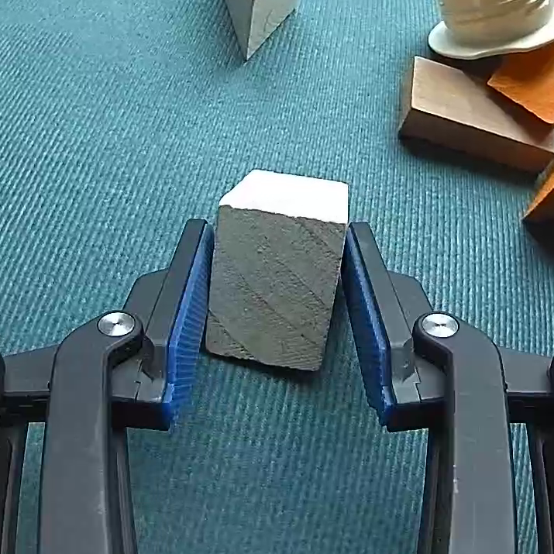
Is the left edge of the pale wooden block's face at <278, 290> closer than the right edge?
Nope.
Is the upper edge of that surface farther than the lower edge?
Nope.
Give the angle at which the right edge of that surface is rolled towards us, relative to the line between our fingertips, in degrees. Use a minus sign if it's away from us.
10
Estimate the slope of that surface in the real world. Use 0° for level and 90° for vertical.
46°.
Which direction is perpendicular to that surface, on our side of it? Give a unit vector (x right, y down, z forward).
x=-0.15, y=0.40, z=-0.90
